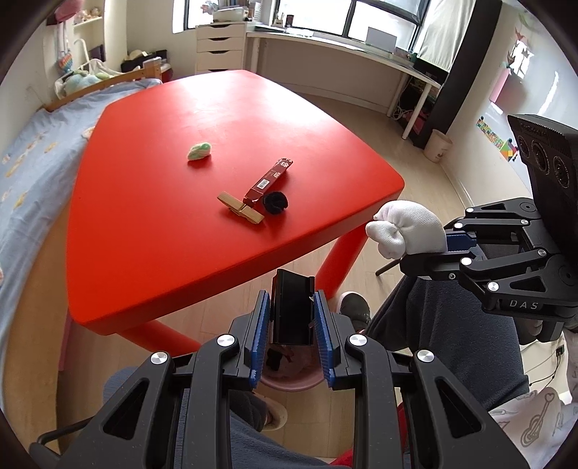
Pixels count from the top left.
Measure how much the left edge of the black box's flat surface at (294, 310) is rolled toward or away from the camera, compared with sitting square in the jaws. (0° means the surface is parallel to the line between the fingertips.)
32° toward.

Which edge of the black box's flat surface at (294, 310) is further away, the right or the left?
Right.

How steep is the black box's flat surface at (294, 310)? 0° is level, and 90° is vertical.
27°.

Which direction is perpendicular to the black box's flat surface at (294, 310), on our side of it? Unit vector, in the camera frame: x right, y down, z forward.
[0.53, -0.34, -0.77]

